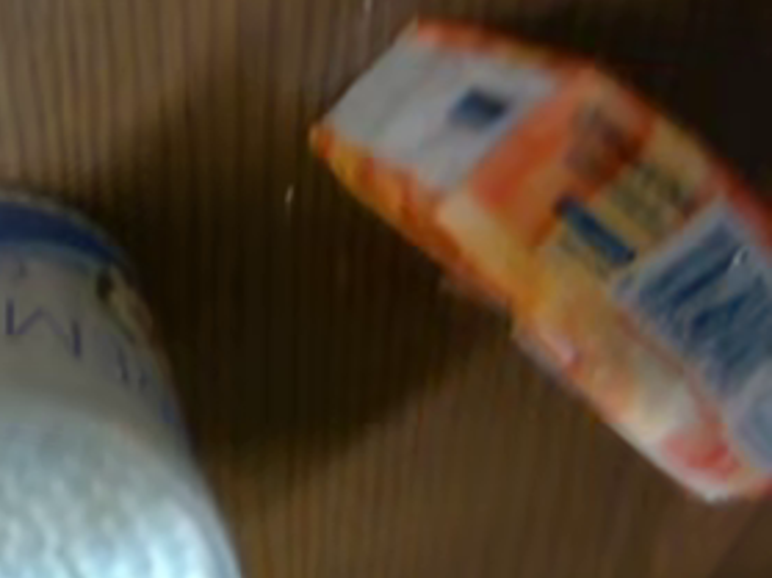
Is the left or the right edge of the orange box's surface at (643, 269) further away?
Right

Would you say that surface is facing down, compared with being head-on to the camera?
Yes

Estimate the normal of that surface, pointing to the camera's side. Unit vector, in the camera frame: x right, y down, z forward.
(0.37, 0.39, -0.85)

